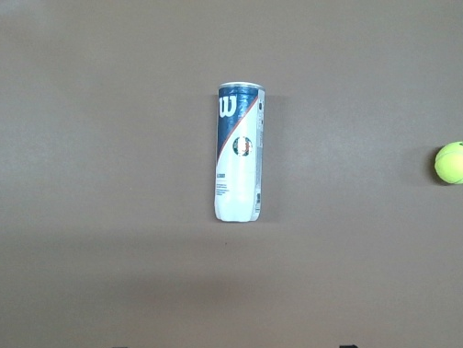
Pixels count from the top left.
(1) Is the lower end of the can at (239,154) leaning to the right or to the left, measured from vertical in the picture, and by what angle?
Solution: 3 deg left
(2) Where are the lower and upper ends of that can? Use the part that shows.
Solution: (236,221) and (243,82)
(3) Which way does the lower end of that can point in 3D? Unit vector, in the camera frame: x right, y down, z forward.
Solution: [-0.05, 1.00, 0.02]
